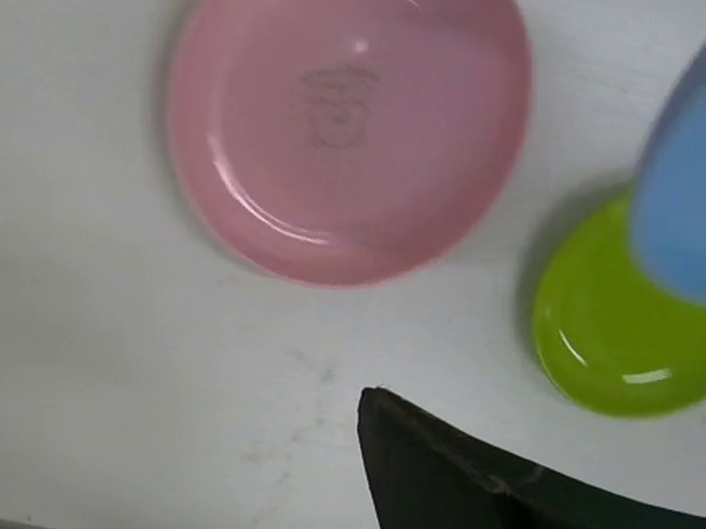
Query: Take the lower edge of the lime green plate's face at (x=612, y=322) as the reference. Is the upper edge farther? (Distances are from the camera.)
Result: no
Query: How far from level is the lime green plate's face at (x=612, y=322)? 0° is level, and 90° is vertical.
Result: 1°
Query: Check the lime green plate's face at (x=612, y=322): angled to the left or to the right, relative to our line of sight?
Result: to the right
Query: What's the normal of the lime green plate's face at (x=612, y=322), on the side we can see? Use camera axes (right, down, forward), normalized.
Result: [0.21, 0.23, -0.95]
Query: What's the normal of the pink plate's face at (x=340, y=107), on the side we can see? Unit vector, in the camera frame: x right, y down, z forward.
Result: [0.18, 0.22, -0.96]
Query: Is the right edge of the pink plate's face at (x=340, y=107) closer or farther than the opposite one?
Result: farther
